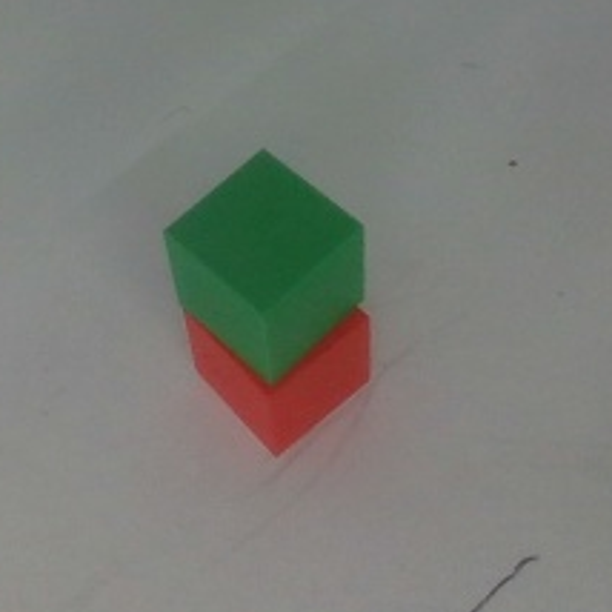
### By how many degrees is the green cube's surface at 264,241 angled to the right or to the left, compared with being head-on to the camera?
0°

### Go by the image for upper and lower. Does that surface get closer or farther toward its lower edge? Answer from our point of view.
closer

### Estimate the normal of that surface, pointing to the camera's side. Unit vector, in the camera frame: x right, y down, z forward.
[0.03, -0.44, -0.90]

